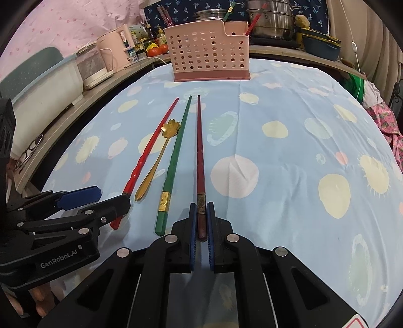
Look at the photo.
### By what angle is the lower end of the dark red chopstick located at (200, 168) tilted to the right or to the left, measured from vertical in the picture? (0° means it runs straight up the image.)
1 degree right

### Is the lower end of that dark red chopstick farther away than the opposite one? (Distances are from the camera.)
nope

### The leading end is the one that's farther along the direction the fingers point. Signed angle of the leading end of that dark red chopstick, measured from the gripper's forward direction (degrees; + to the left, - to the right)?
2

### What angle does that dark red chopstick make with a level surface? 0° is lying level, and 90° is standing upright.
3 degrees

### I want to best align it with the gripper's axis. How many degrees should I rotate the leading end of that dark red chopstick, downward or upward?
turn it 34 degrees down

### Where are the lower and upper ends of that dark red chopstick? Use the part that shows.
(202, 241) and (198, 95)

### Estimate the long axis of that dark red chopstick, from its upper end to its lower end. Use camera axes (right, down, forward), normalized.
[0.02, 0.73, -0.68]

